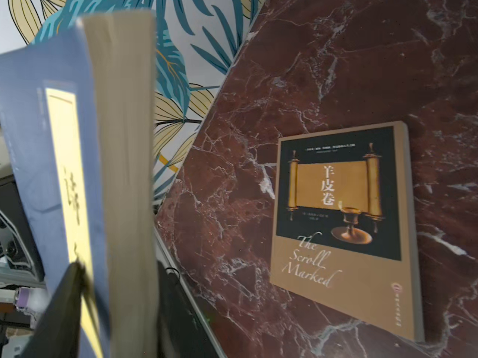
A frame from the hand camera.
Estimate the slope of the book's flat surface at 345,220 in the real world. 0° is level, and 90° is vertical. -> 1°.
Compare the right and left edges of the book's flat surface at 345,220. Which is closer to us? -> Right.
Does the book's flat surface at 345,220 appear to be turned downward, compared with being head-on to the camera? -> No.
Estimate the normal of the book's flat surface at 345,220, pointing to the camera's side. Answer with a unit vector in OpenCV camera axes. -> x=-0.63, y=-0.22, z=-0.74
